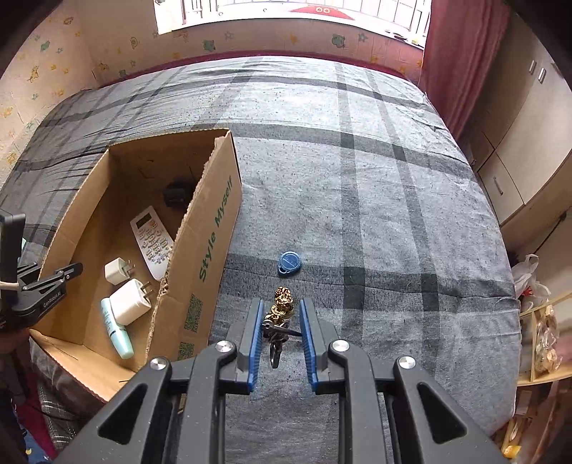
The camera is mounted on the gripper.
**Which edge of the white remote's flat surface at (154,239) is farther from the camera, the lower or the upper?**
the upper edge

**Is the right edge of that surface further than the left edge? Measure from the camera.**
no

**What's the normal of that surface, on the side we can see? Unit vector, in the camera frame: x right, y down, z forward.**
x=-0.09, y=-0.58, z=-0.81

